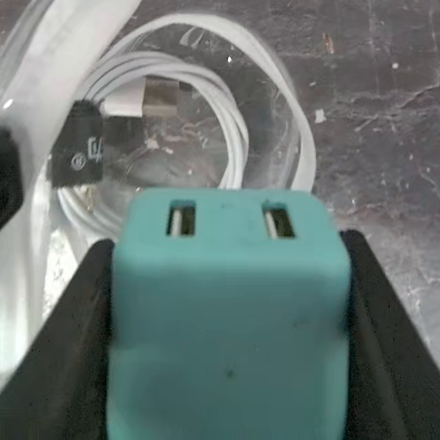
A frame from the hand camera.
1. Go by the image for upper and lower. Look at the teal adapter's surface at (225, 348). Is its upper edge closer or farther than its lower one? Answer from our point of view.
Closer.
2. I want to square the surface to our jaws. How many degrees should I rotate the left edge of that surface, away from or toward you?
Turn it 2° away from me.
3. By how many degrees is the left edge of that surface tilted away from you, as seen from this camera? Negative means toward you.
-4
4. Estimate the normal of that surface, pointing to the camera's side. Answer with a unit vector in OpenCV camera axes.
[0.04, 0.40, -0.92]
